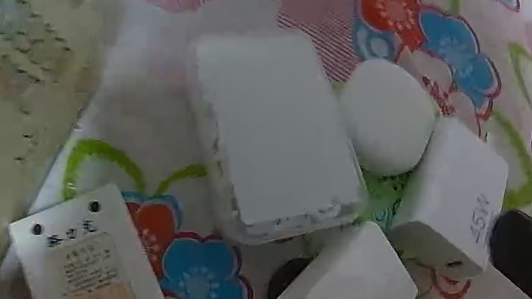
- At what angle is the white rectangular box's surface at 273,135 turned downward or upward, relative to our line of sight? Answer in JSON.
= {"direction": "up", "degrees": 24}
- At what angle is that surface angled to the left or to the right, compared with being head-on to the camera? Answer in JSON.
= {"direction": "right", "degrees": 18}
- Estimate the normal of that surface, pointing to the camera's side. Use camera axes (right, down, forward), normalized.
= [0.27, -0.36, -0.89]
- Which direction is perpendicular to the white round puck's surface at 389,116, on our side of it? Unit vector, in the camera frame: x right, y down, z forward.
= [0.24, -0.31, -0.92]
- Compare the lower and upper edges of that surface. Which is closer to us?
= The lower edge.
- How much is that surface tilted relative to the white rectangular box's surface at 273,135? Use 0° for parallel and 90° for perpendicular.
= 4 degrees.
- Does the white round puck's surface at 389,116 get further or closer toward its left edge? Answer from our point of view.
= Closer.
